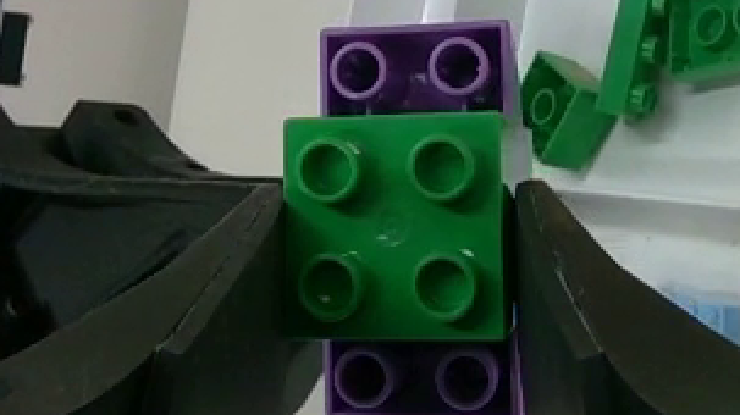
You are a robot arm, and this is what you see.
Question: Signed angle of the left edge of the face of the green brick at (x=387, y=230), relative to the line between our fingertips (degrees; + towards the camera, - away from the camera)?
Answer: -5

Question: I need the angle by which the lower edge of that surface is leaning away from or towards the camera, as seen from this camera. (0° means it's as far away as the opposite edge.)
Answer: away by 4°

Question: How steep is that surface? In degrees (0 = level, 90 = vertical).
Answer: 53°

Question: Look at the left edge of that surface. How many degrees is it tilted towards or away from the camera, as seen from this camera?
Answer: away by 9°

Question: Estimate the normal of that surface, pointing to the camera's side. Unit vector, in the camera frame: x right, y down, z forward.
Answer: x=-0.17, y=0.05, z=-0.98

